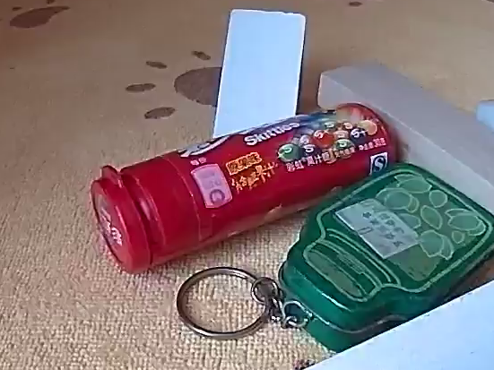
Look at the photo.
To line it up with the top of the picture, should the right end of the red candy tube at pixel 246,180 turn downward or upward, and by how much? Turn it down by 20 deg
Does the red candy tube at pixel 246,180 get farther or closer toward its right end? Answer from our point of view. Farther
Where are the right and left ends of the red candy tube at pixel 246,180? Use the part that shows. 394,130 and 101,239
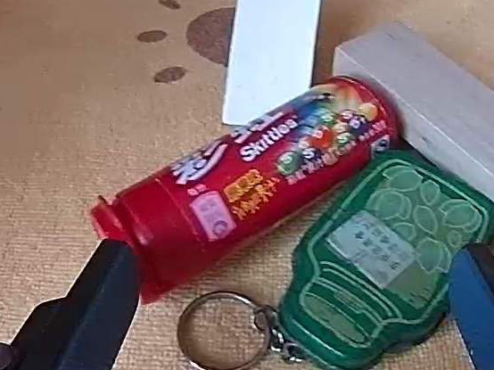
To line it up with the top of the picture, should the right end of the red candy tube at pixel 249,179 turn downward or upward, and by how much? Turn it down by 32 deg
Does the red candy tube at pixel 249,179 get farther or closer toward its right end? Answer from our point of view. Farther
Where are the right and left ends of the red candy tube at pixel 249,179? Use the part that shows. 382,93 and 115,262
